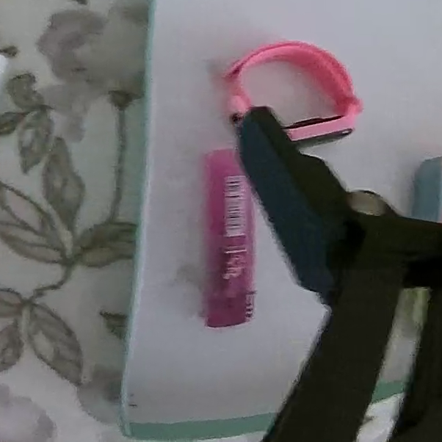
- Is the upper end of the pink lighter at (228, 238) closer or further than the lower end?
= Closer.
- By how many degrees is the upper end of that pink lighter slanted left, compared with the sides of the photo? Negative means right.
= 0
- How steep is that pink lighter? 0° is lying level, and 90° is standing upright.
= 1°.
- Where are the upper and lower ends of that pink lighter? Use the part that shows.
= (226, 149) and (227, 326)
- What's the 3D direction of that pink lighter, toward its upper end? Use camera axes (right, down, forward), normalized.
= [-0.05, -0.99, -0.10]
